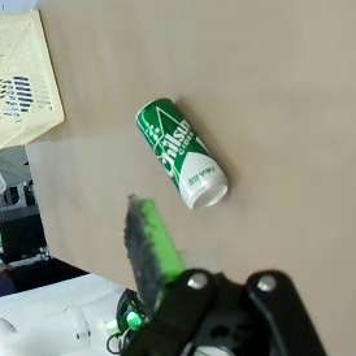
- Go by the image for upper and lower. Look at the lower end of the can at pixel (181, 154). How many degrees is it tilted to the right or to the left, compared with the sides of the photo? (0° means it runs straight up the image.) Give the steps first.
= Ends: lower (212, 205); upper (150, 103)
Result: To the right by 31 degrees.
